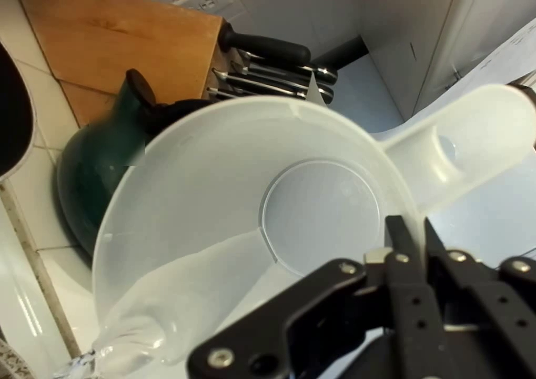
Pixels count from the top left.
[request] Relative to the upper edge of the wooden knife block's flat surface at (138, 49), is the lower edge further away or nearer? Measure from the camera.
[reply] nearer
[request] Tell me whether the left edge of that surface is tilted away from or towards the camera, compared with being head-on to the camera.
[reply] away
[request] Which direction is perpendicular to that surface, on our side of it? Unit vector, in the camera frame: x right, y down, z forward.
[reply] [-0.32, -0.07, -0.94]
